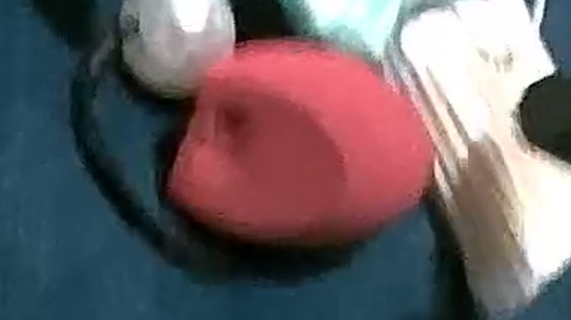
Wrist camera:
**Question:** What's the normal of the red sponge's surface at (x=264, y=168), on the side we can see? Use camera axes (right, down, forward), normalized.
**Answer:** x=-0.17, y=0.28, z=-0.94

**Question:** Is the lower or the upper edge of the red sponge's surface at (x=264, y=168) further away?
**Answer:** lower

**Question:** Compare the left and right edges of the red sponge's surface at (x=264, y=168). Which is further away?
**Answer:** left

